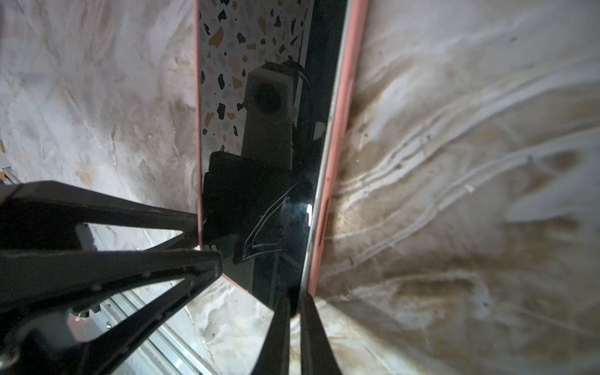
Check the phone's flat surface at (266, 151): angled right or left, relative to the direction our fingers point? left
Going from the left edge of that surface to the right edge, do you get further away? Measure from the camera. no
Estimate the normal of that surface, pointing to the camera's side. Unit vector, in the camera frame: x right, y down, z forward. x=-0.46, y=0.19, z=-0.87
